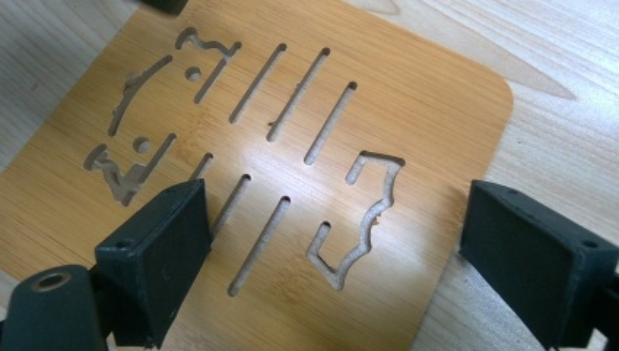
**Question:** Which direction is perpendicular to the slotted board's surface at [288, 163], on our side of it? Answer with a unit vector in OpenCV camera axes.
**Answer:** x=0.00, y=-0.24, z=-0.97

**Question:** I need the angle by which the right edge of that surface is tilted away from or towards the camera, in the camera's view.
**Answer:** 4° towards the camera.

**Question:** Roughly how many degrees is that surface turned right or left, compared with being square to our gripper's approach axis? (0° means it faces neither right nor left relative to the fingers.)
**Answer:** 1° left.

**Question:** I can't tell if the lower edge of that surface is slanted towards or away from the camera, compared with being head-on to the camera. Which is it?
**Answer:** Towards the camera.

